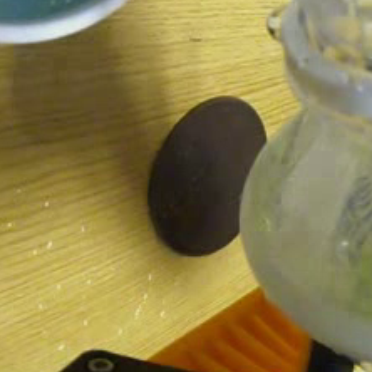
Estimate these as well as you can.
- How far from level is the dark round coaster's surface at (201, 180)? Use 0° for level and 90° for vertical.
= 3°
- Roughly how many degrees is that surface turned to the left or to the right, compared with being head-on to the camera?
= right by 50°
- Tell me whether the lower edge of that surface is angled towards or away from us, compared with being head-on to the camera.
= away
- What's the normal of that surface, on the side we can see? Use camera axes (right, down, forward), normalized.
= [0.72, 0.28, -0.64]
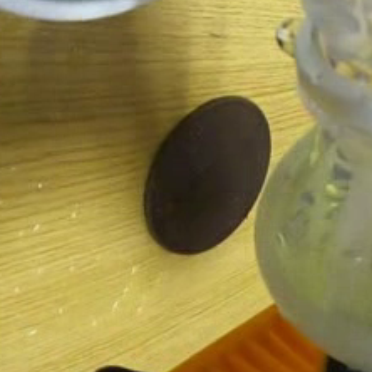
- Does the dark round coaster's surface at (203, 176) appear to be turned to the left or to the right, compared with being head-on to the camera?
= right
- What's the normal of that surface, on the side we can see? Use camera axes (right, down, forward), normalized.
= [0.69, 0.37, -0.62]
